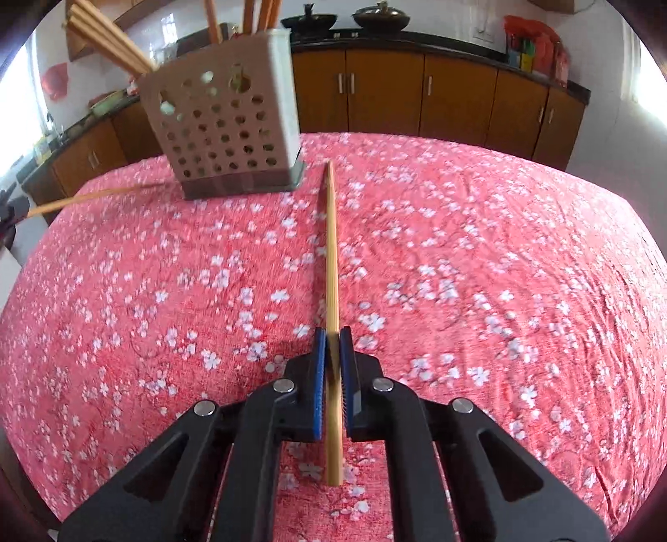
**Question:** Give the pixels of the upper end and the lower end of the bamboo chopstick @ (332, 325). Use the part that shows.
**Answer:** (330, 161) and (335, 485)

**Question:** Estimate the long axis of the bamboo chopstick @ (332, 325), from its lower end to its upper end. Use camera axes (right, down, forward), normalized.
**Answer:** (-0.01, -0.77, 0.64)

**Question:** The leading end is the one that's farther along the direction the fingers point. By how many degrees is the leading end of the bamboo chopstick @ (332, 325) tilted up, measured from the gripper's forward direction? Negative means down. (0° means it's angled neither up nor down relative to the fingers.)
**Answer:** 35

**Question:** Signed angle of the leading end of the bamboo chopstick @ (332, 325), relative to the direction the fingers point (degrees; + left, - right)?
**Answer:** 1

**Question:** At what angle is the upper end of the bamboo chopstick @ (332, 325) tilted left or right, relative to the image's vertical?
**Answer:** Left by 1°.

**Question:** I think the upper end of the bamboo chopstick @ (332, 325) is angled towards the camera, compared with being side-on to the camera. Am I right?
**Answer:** No.

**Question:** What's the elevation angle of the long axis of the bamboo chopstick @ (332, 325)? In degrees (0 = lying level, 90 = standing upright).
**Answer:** 1°.

